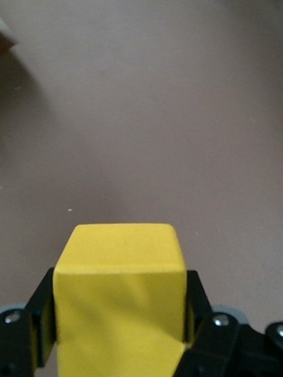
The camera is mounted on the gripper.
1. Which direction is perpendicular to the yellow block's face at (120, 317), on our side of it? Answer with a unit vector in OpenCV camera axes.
[-0.03, 0.21, -0.98]
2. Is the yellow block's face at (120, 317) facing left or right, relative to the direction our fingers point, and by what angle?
left by 1°
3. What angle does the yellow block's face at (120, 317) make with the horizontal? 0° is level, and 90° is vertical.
5°
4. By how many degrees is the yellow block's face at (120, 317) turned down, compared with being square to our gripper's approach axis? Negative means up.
1
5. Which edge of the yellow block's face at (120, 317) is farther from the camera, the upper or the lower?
lower
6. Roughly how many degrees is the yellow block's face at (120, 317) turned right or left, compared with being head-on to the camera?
left by 6°
